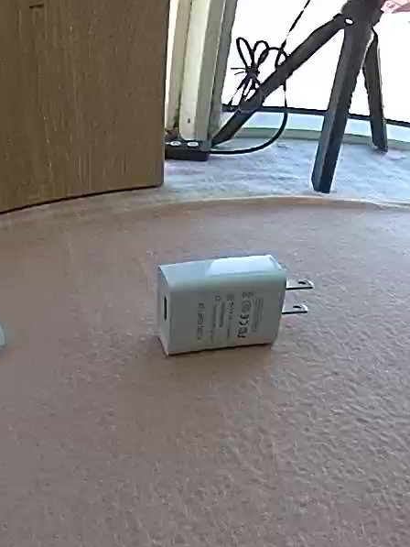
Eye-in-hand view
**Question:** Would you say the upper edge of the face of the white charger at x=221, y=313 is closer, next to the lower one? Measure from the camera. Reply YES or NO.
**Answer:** YES

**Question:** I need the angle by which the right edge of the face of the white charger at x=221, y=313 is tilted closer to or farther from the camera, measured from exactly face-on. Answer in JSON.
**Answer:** {"direction": "farther", "degrees": 18}

